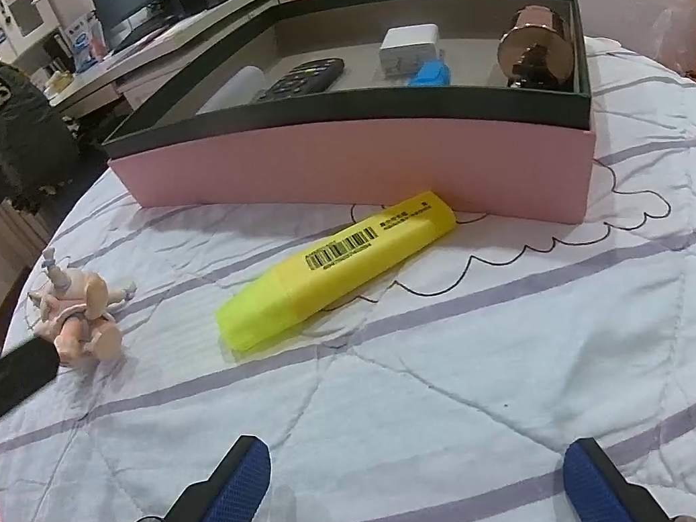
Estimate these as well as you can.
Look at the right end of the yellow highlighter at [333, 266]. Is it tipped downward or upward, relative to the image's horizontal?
upward
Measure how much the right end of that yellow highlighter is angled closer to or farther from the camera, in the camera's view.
farther from the camera by 7 deg
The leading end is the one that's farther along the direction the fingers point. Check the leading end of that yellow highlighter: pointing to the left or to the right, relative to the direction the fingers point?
to the right
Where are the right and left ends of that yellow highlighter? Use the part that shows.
[448, 203] and [221, 335]
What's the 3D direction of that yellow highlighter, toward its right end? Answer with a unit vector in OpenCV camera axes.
[0.86, -0.49, 0.15]
